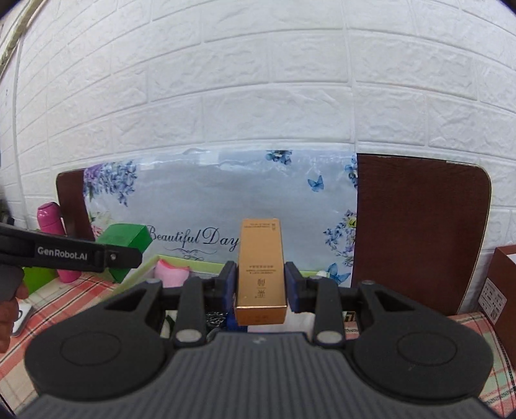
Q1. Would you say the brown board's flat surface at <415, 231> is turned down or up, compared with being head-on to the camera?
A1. Down.

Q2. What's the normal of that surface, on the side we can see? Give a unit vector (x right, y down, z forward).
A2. x=-0.26, y=0.28, z=-0.93

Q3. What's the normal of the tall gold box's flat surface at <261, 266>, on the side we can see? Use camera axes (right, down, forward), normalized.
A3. x=-0.04, y=-0.78, z=-0.62

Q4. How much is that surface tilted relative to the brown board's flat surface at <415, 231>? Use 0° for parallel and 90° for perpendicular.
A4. 68 deg.

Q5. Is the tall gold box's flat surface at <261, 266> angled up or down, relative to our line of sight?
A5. Up.

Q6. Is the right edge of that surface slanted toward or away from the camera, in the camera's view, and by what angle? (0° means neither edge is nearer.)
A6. Toward by 2 deg.

